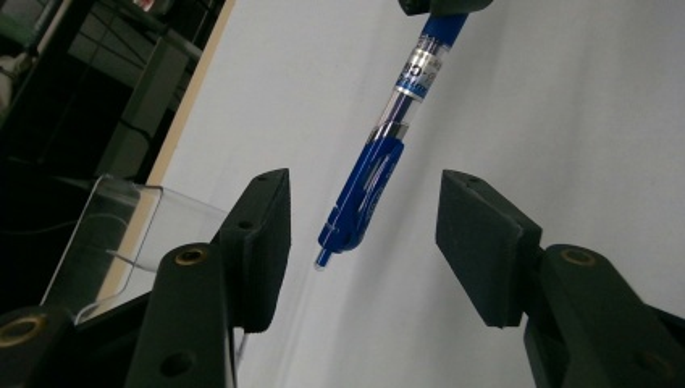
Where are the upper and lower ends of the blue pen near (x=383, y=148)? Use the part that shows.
(x=449, y=7) and (x=323, y=272)

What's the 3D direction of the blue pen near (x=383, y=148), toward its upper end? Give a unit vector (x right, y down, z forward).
[0.41, -0.89, -0.20]

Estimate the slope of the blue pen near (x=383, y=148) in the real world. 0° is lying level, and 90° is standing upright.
12°

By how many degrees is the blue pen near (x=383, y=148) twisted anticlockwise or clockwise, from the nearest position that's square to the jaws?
clockwise by 24°

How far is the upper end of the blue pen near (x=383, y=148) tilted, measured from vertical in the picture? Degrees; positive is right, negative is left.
25

